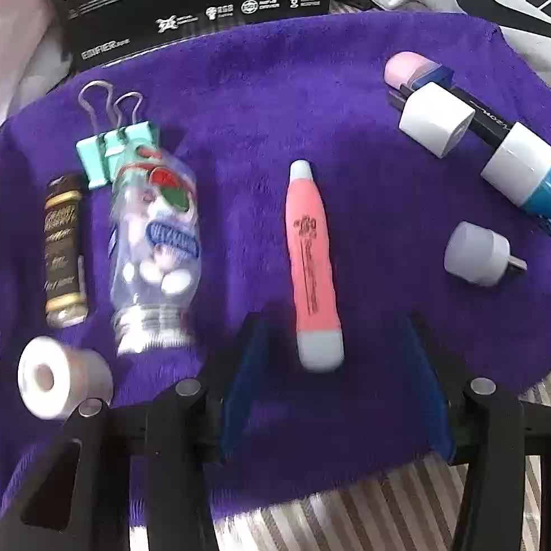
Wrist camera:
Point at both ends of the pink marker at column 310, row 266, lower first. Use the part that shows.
column 324, row 371 and column 299, row 160
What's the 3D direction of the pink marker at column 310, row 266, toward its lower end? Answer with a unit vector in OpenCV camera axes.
x=0.07, y=0.94, z=-0.33
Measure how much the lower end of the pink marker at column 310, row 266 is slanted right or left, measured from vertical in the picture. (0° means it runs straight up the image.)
7° right.
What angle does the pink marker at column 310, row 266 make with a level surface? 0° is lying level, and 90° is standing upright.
1°.
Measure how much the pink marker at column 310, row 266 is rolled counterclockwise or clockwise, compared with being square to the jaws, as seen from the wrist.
10° counterclockwise.
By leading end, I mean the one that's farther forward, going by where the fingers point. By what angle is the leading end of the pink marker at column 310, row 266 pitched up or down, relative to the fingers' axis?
49° up.
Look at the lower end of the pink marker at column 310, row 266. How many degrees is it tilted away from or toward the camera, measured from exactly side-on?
22° toward.
